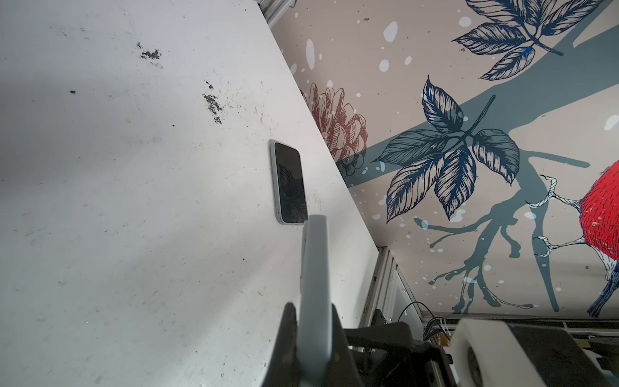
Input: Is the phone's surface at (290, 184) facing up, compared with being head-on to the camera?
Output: Yes
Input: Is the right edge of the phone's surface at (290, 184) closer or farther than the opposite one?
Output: Farther
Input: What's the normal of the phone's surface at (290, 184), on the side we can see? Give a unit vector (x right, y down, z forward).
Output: [0.75, -0.28, -0.59]
